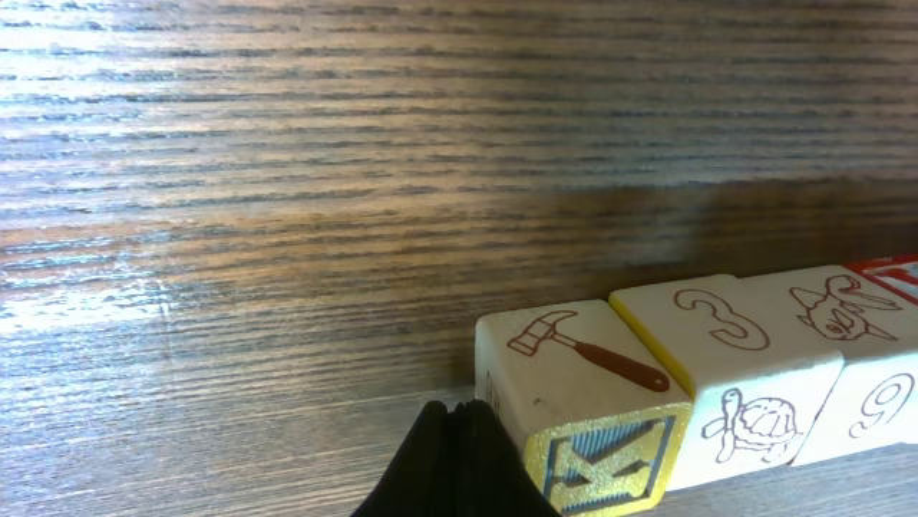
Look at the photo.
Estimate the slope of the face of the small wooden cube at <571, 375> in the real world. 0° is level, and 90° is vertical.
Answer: 85°
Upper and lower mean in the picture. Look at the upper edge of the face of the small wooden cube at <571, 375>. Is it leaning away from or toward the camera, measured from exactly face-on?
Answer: away
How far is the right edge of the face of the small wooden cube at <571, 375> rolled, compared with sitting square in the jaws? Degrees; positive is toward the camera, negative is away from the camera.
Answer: -1
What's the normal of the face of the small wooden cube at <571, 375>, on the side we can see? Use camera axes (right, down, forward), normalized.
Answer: (0.02, -0.83, -0.56)
